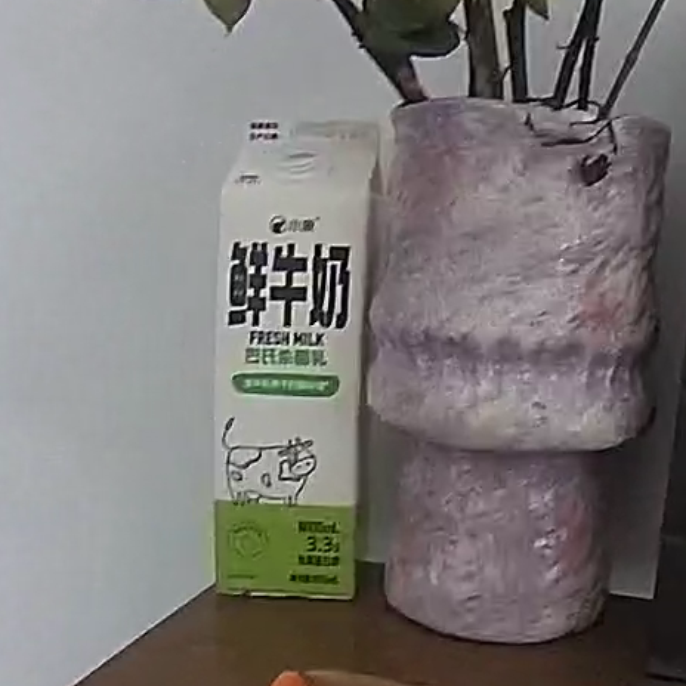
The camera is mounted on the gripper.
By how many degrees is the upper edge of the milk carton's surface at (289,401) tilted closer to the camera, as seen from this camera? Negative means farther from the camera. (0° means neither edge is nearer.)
9
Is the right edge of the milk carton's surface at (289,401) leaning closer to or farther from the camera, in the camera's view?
closer
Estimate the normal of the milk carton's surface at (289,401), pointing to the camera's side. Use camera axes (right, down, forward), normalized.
x=-0.14, y=0.11, z=-0.98
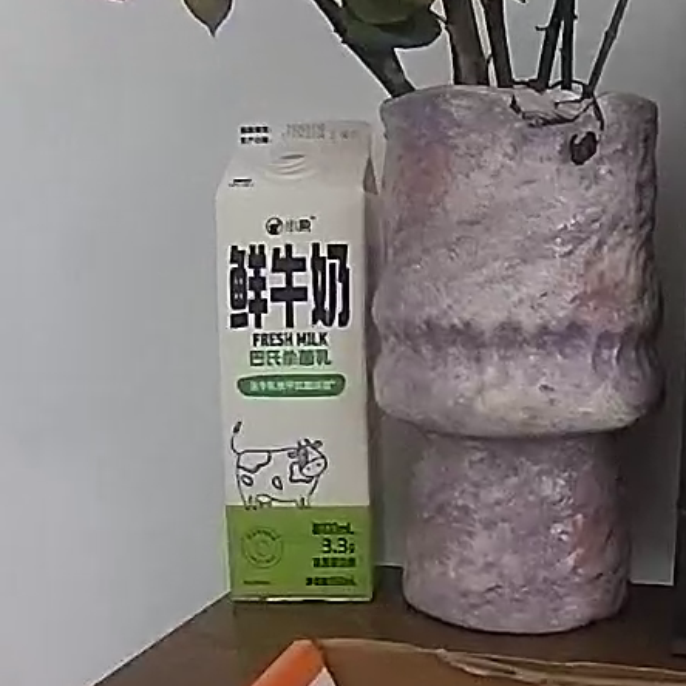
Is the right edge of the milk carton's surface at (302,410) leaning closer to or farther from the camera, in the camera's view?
closer
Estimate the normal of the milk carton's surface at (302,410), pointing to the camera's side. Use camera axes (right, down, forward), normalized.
x=-0.15, y=0.09, z=-0.99
